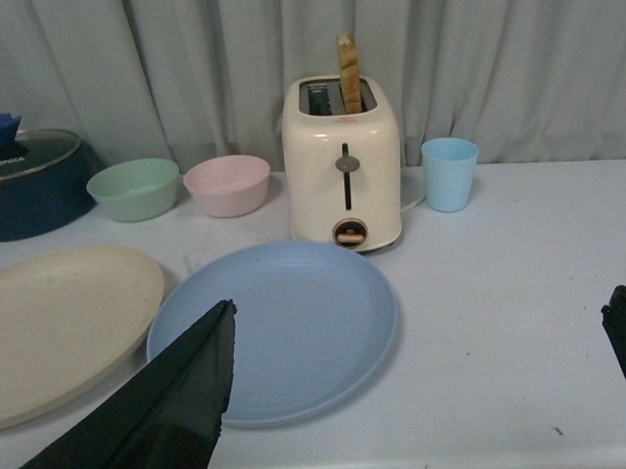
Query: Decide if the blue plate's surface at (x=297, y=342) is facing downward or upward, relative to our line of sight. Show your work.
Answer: Normal (right, down, forward): x=-0.10, y=-0.83, z=-0.55
Result: up
